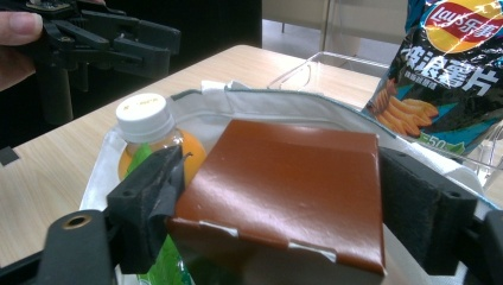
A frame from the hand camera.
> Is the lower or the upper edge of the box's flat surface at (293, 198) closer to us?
lower
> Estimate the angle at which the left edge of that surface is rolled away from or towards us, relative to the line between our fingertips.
away by 4 deg
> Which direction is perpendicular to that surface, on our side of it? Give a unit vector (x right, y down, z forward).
[-0.07, -0.81, -0.59]
